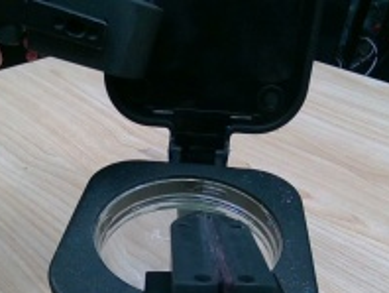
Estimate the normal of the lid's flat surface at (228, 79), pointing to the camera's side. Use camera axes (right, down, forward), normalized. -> [-0.04, 0.32, -0.95]
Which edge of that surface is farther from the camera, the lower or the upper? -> the lower edge
